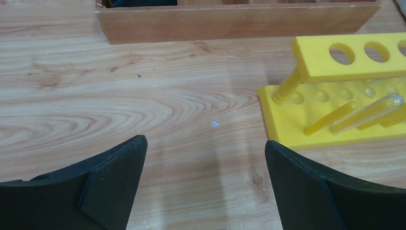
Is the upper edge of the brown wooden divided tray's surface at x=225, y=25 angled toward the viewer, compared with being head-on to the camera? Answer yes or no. Yes.
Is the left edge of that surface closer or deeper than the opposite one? Closer.
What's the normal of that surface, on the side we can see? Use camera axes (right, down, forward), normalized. [0.13, 0.92, -0.38]
